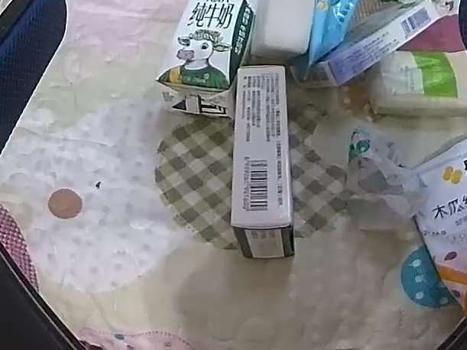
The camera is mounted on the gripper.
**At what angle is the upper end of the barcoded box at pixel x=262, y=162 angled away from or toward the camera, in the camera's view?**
29 deg away

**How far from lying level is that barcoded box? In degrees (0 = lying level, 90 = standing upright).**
1 deg

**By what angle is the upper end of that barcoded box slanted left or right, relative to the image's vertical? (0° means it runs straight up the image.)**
1 deg right

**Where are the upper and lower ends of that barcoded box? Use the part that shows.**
x=263, y=65 and x=261, y=258

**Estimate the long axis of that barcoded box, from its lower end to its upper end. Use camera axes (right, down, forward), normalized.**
(0.05, -0.89, 0.45)

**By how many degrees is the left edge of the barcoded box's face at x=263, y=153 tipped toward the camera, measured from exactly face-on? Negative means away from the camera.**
-4

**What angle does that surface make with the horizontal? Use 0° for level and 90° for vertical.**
3 deg

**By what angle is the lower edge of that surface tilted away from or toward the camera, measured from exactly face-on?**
30 deg toward

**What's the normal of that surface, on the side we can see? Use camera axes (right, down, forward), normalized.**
(-0.10, -0.47, -0.88)

